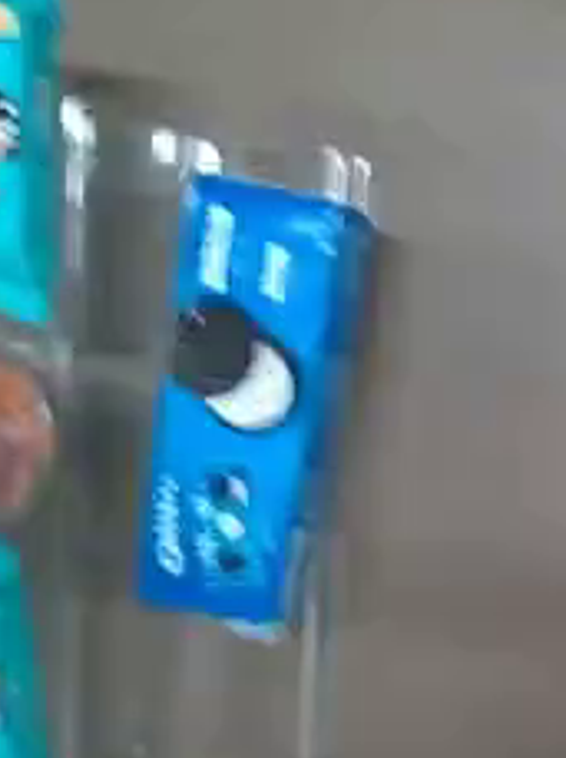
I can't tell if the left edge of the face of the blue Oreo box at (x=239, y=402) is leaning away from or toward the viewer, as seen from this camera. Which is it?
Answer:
away
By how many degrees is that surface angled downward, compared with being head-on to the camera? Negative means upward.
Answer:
3
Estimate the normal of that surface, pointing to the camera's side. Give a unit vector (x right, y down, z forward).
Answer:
(-0.31, 0.02, -0.95)
